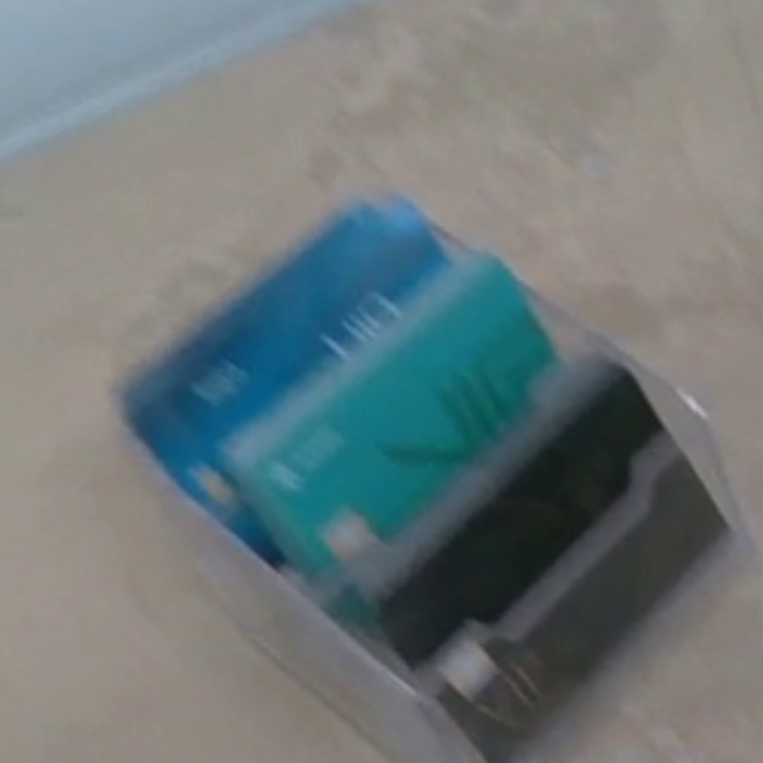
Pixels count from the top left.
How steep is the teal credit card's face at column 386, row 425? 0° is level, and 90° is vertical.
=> 55 degrees
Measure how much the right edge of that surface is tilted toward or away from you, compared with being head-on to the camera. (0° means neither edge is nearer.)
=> 26 degrees away
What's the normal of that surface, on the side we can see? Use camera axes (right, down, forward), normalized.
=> x=0.43, y=-0.07, z=-0.90
